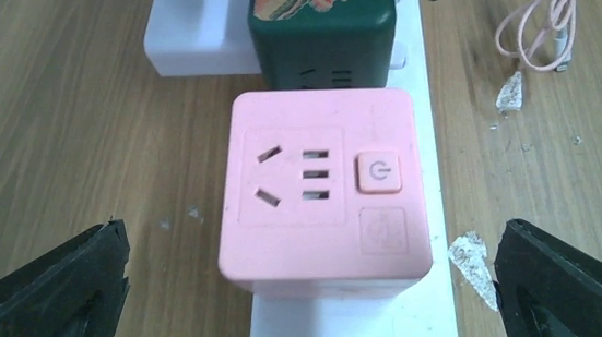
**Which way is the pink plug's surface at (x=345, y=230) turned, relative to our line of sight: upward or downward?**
up

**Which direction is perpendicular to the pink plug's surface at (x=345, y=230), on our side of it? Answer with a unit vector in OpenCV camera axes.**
(-0.07, -0.34, -0.94)

